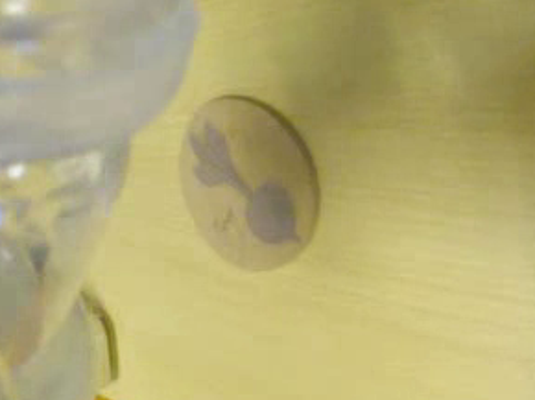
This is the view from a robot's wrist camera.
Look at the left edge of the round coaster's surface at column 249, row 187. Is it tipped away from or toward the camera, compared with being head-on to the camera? away from the camera
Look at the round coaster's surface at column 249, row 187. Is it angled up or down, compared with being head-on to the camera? down
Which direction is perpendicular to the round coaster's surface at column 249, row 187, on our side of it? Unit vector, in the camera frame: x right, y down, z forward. (-0.64, 0.27, -0.72)
